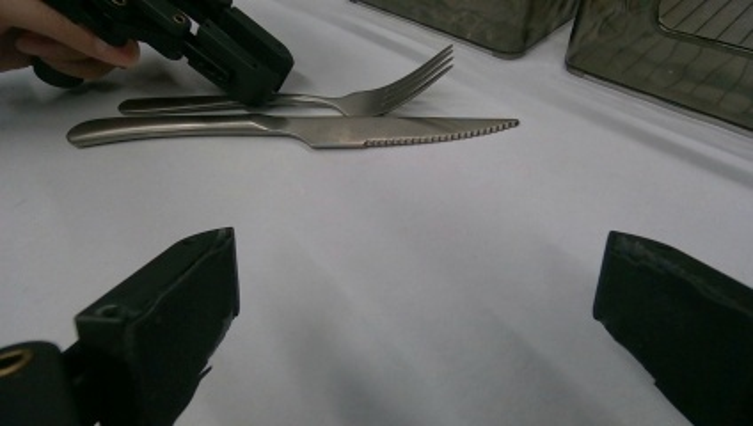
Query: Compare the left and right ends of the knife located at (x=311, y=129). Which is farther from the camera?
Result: Left
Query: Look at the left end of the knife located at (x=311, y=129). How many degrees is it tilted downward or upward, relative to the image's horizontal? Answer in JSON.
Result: {"direction": "up", "degrees": 1}
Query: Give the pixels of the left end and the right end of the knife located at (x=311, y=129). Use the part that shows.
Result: (x=65, y=124) and (x=517, y=133)
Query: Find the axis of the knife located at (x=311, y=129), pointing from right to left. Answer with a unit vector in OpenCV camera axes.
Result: (-0.99, -0.06, 0.16)
